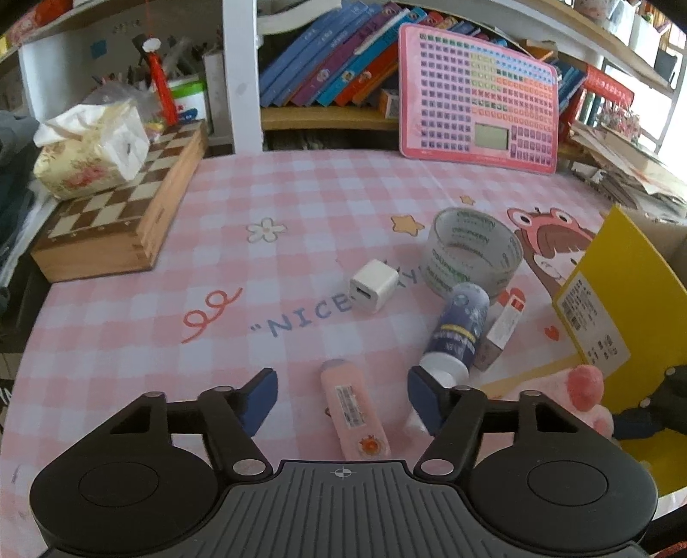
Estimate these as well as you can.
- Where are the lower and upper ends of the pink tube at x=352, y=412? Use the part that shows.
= x=372, y=465 and x=334, y=358
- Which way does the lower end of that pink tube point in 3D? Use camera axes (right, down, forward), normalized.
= x=0.28, y=0.63, z=-0.73
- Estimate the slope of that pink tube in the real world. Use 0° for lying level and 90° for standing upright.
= 7°.
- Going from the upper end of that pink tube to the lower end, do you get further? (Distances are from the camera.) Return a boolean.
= False
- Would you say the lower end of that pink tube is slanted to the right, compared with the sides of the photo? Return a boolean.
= True
